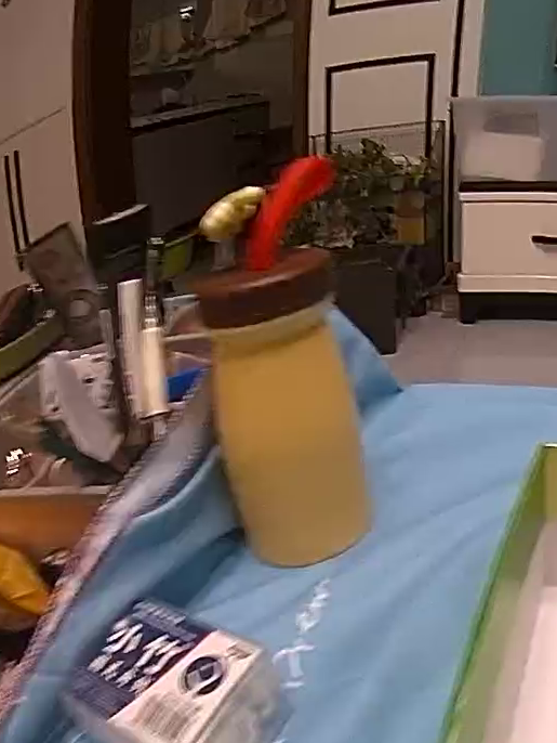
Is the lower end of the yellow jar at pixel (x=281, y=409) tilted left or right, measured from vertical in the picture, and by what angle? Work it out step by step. Ends: lower (x=312, y=562); upper (x=263, y=256)
Result: right by 9°
